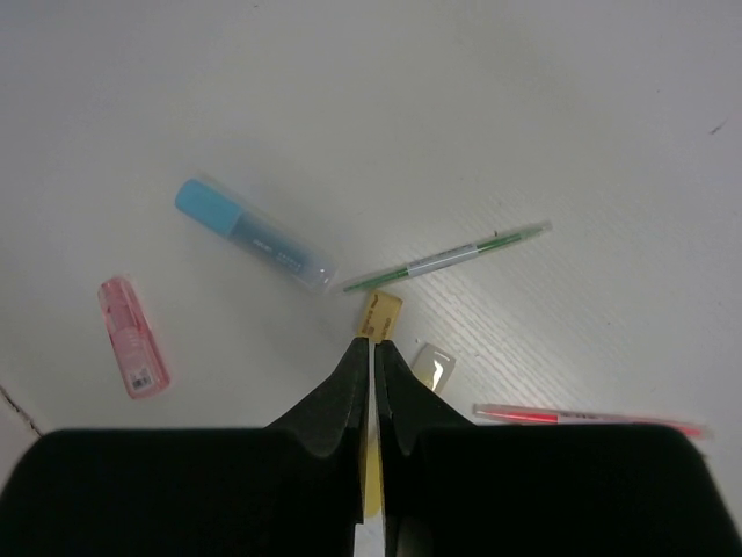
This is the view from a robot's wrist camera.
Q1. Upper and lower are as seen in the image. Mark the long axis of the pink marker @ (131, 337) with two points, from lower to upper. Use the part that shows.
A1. (153, 394) and (109, 278)

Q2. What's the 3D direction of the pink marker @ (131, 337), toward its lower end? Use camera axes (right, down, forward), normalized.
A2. x=0.43, y=0.88, z=-0.18

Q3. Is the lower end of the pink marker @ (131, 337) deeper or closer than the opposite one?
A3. closer

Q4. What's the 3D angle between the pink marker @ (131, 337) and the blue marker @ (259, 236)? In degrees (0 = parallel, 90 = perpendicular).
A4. 34°

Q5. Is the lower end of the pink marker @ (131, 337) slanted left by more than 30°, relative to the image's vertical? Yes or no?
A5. no

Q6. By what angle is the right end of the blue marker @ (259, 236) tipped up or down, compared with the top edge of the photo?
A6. 31° down

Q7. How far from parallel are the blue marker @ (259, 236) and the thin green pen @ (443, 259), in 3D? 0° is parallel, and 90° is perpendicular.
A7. 49°

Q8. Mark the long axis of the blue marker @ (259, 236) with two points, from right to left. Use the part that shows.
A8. (330, 280) and (180, 188)

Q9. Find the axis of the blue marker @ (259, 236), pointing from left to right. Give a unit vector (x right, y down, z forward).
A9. x=0.85, y=0.52, z=0.02

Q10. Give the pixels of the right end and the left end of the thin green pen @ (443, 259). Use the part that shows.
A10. (550, 225) and (342, 291)

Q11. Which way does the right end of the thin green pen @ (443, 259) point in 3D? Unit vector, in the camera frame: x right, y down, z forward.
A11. x=0.95, y=-0.30, z=-0.04

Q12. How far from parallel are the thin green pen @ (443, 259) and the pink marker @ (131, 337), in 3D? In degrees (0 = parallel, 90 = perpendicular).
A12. 81°

